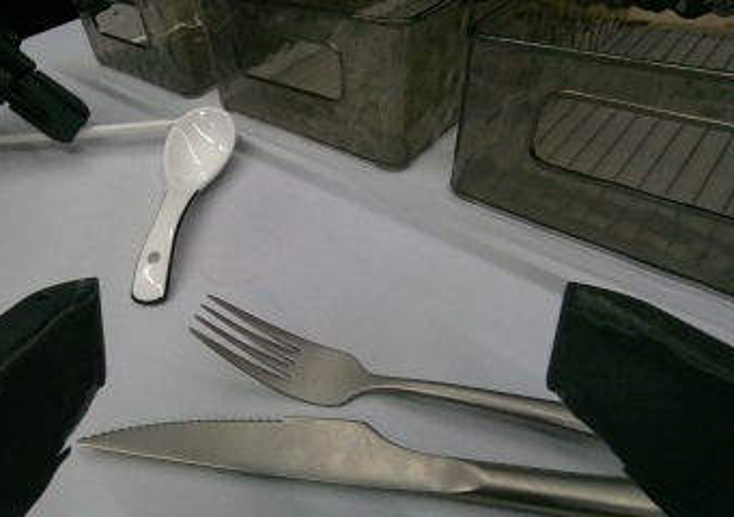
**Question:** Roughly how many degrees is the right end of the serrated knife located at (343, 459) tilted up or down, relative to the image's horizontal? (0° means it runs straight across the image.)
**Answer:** 8 degrees down

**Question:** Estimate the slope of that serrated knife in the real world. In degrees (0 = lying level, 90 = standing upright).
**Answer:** 1 degree

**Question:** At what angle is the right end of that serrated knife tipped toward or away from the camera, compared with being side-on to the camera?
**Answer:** 8 degrees toward

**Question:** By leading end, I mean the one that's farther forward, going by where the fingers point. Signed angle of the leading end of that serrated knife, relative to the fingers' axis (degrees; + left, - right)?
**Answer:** 75

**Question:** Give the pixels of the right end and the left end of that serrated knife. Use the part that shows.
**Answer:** (660, 504) and (85, 423)

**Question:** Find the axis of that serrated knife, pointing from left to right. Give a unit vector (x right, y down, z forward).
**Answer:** (1.00, 0.03, -0.08)

